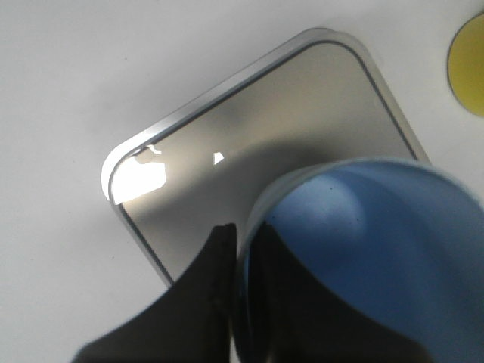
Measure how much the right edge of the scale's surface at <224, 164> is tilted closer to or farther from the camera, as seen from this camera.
farther by 5°

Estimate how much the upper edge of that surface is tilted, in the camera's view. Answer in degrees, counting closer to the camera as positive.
6

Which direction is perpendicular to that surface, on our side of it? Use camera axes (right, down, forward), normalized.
(0.13, 0.16, -0.98)

